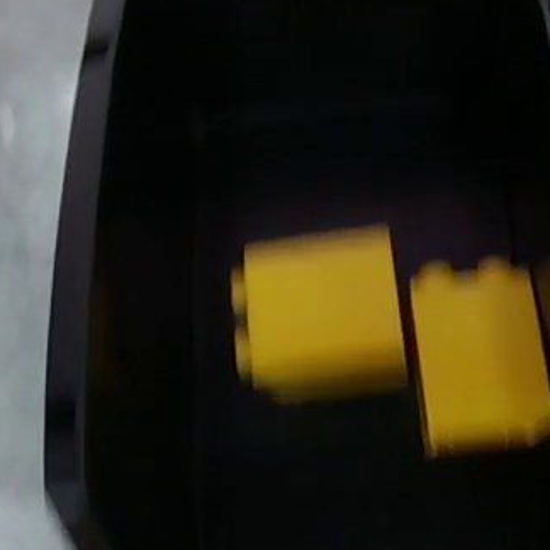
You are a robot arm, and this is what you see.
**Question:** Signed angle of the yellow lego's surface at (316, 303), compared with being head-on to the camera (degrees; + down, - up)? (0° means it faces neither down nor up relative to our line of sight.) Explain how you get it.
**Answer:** Normal (right, down, forward): (-0.04, -0.35, -0.93)
Result: -18

